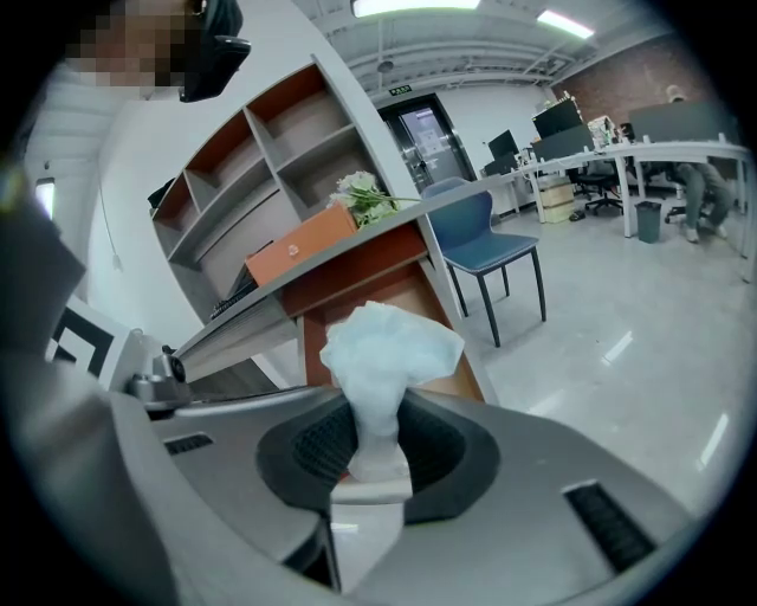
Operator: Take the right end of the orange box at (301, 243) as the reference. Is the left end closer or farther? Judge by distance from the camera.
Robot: Farther.
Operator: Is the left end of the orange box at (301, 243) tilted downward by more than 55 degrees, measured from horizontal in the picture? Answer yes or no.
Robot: No.
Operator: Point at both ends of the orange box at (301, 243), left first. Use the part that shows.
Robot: (252, 276) and (350, 215)
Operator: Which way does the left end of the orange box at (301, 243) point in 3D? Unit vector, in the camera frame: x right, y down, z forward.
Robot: (-0.90, 0.41, 0.15)
